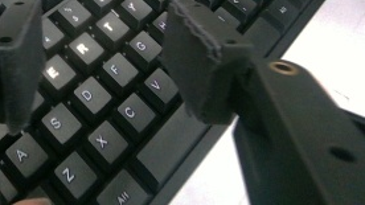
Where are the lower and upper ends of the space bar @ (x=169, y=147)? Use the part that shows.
(x=142, y=180) and (x=196, y=114)

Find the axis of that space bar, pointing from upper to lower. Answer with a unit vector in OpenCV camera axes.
(-0.56, 0.66, -0.50)

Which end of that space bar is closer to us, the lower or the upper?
the lower end

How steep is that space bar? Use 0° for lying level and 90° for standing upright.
2 deg

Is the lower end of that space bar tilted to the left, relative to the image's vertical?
yes

